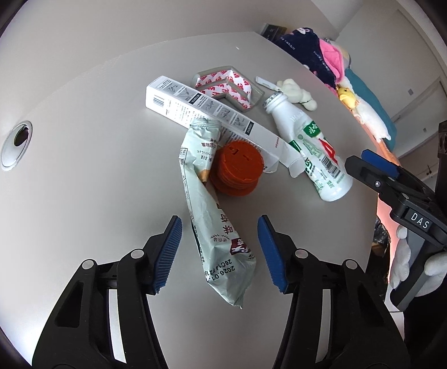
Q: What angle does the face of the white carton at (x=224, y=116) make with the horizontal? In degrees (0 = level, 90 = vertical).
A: 1 deg.
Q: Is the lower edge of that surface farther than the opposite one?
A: No.
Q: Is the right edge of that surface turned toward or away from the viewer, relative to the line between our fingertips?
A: Away from the viewer.
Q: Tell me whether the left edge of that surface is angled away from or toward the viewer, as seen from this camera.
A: Toward the viewer.
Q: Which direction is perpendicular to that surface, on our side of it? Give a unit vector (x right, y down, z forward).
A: (0.34, -0.34, -0.87)
